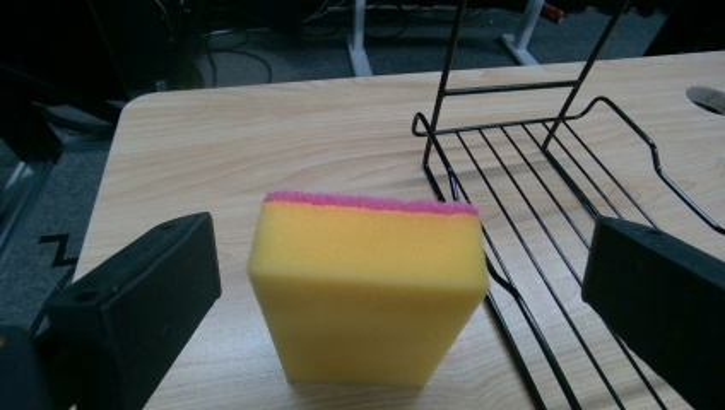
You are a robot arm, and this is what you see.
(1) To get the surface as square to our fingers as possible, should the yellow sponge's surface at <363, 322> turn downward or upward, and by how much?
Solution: Turn it 31° up
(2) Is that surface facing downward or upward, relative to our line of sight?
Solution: Down
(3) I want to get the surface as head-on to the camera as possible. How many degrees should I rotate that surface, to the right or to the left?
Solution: Turn it 4° right
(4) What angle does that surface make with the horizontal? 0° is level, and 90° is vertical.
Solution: 89°
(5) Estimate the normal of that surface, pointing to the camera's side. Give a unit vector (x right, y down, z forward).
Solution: (-0.03, 0.76, -0.64)
